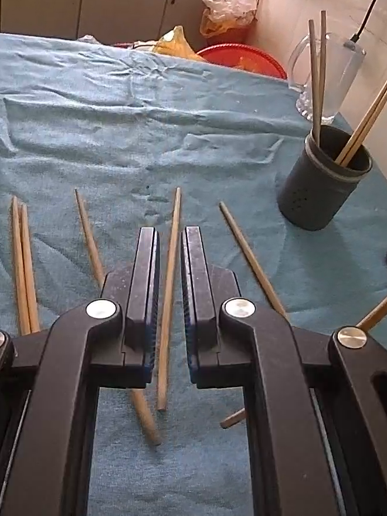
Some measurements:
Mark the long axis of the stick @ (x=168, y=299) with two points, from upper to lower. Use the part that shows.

(x=177, y=187) and (x=158, y=410)

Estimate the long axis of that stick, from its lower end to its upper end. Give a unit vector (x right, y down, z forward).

x=0.02, y=-0.82, z=0.57

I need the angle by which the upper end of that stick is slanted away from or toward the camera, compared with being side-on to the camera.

31° away

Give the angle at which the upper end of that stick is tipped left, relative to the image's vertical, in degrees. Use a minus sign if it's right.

-5

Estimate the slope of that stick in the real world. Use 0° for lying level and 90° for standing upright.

0°

